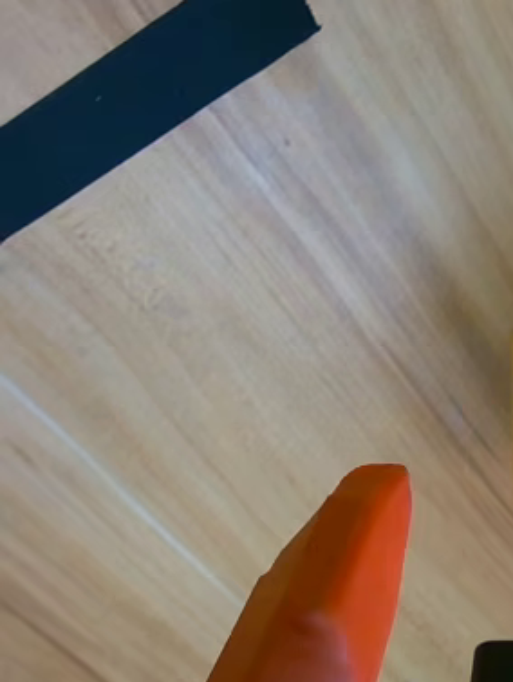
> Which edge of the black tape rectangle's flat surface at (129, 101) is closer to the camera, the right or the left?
right
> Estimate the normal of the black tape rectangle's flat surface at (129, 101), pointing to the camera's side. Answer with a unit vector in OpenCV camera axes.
(-0.27, 0.31, -0.91)
